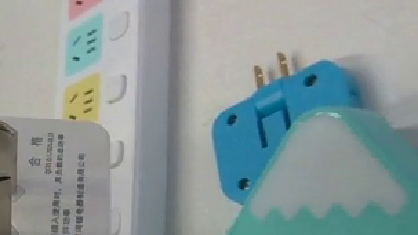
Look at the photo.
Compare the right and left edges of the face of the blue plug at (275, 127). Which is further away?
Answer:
left
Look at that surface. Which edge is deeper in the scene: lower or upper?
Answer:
upper
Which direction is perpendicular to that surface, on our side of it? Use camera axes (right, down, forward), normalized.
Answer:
[-0.59, -0.30, -0.75]
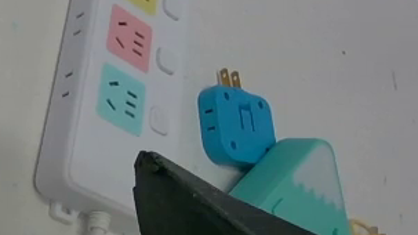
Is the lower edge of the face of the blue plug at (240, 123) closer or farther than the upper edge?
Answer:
closer
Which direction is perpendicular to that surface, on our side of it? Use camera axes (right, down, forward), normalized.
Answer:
[0.76, -0.27, -0.59]
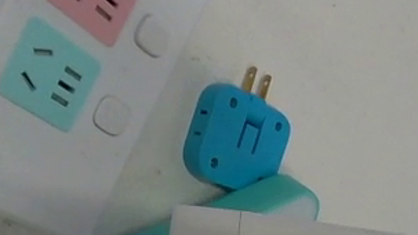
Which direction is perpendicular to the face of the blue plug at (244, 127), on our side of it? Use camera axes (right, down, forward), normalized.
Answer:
[0.58, 0.07, -0.81]
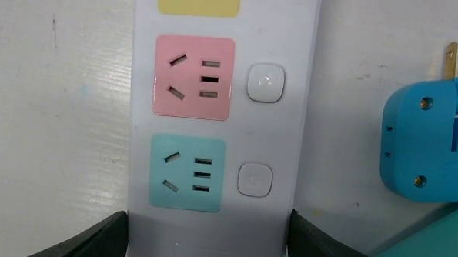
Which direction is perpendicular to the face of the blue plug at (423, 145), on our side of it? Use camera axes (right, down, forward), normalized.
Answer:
[-0.11, 0.02, -0.99]
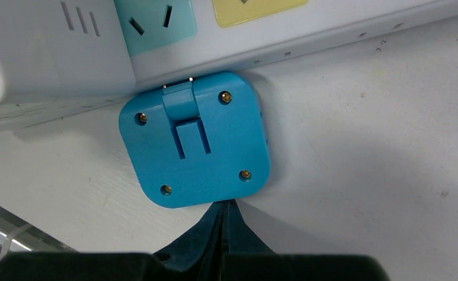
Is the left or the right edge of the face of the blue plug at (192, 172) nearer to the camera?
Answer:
right
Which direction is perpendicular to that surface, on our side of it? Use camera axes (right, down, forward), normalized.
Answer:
[-0.15, 0.28, -0.95]
